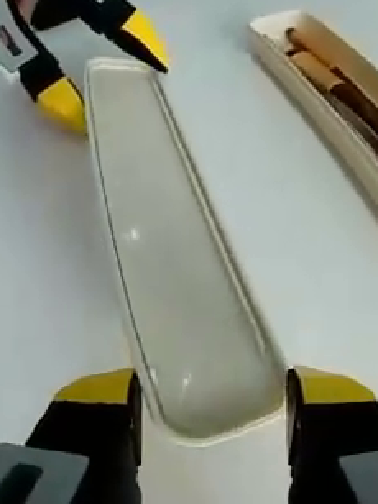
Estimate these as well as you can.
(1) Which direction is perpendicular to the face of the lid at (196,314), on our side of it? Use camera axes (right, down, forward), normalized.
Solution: [0.01, -0.47, -0.88]
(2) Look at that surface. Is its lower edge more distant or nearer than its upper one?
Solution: nearer
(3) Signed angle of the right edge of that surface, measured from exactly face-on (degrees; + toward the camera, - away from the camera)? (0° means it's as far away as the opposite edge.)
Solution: -1
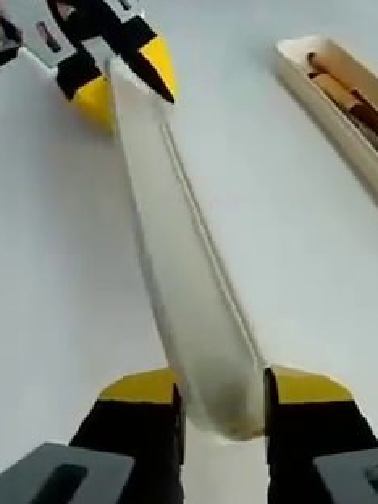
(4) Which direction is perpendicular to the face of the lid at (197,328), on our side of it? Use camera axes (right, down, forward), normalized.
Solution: [0.12, -0.55, -0.83]
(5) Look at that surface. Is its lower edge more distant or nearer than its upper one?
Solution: nearer
